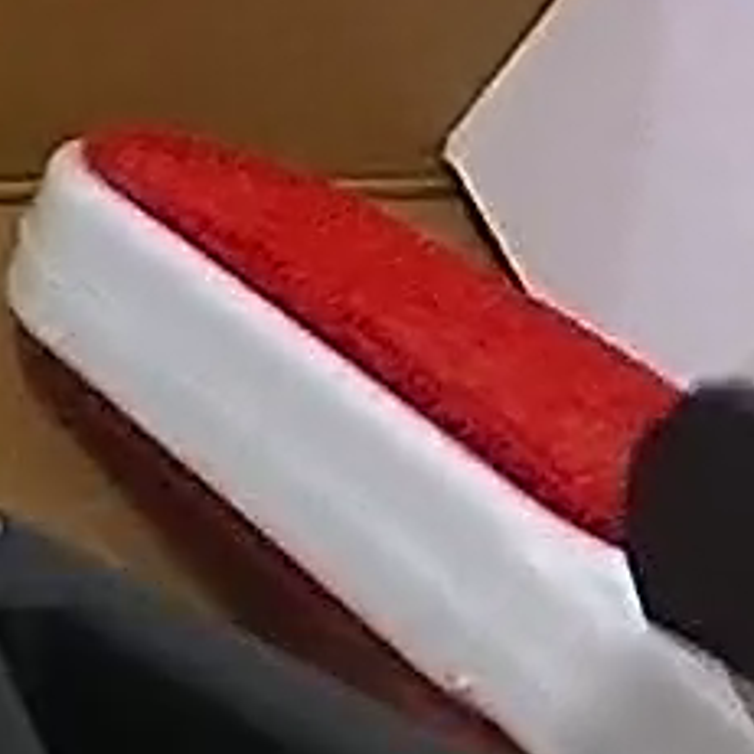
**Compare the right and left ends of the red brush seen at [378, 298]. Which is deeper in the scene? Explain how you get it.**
Ends: left [93, 122]; right [655, 476]
Axis, right to left (right, down, forward): (-0.68, -0.43, 0.59)
Result: the left end

